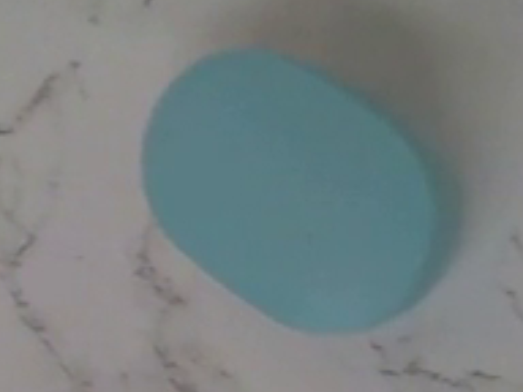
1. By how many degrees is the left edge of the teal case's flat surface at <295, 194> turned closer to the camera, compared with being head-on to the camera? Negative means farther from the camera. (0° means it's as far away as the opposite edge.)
-24
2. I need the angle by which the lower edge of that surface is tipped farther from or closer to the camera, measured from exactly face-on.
1° farther from the camera
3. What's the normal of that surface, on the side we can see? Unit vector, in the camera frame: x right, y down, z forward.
x=-0.43, y=0.02, z=-0.90
